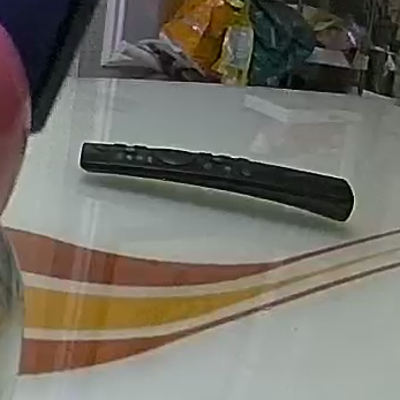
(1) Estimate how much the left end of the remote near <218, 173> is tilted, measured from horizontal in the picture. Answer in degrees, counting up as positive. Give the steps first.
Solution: Ends: left <80, 151>; right <354, 200>
Result: 10
